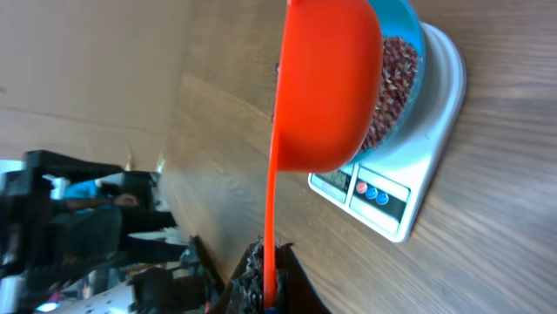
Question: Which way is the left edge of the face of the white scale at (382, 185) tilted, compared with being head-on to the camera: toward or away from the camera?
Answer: away

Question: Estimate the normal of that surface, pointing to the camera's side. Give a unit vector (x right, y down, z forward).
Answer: [-0.81, 0.01, -0.58]

